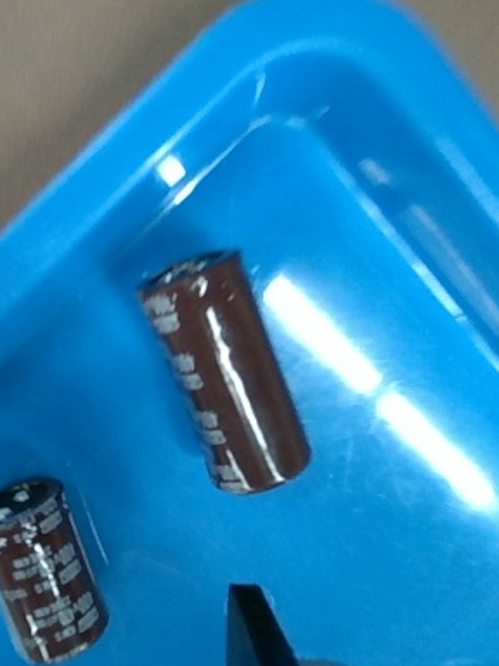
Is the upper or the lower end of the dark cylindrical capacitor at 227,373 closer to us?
Upper.
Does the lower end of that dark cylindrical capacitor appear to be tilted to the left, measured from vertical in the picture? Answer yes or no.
No.
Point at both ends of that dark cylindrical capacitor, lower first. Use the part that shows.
268,488 and 187,260
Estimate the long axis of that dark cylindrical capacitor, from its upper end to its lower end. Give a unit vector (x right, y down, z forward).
(0.31, 0.91, 0.26)
